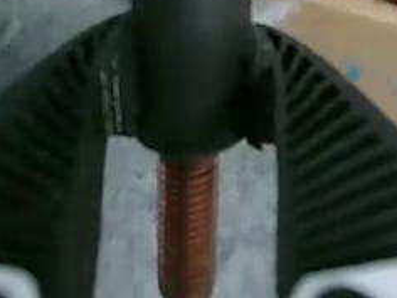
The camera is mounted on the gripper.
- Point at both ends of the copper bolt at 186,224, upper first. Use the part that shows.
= 190,156 and 182,297
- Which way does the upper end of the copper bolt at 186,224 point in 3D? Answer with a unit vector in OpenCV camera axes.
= [0.04, -0.80, -0.59]
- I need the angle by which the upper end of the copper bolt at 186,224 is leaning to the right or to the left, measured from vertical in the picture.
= 3 deg right
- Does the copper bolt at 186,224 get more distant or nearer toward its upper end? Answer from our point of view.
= Nearer
